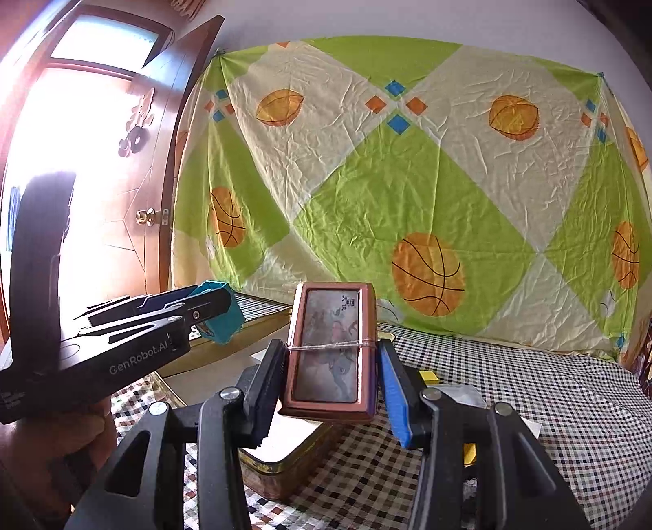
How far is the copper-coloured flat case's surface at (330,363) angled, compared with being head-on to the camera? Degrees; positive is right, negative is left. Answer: -5
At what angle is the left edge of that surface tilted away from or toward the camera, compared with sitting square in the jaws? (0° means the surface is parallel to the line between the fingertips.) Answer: Away by 5°
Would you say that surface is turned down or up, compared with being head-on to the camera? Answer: Up
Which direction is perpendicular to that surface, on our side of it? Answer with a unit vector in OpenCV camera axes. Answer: [-0.09, -0.69, -0.72]
